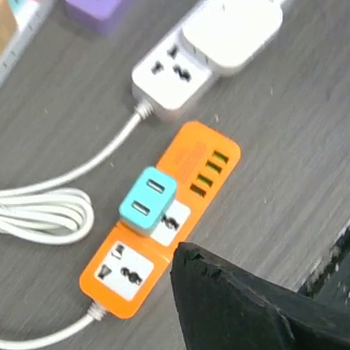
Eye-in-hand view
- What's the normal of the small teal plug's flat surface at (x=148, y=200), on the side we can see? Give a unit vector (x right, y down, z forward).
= [0.05, -0.24, -0.97]
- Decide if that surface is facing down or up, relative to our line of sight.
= up
